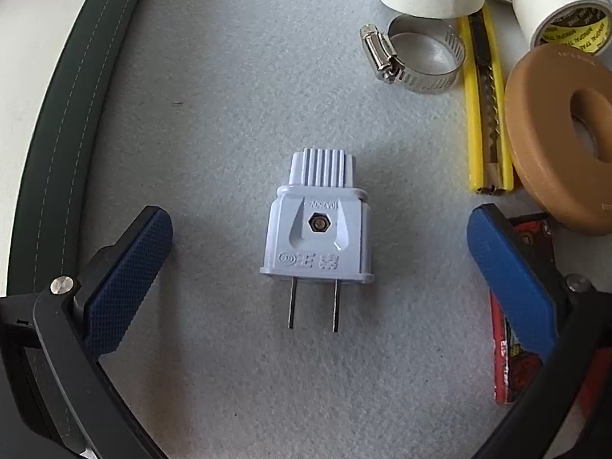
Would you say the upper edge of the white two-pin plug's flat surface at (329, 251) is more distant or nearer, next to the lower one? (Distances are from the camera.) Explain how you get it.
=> Normal (right, down, forward): (-0.08, -0.24, -0.97)
Result: more distant
